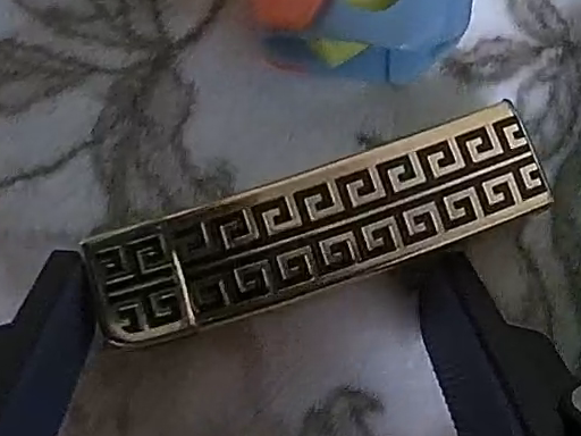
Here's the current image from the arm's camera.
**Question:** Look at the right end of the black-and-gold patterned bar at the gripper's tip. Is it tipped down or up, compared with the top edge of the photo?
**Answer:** up

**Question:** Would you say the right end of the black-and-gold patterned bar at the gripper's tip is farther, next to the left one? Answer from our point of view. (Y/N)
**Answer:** Y

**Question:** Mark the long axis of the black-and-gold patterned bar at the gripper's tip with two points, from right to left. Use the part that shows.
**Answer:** 533,142 and 92,307

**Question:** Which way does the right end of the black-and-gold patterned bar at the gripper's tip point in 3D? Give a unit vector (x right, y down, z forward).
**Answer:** x=0.93, y=-0.34, z=0.11

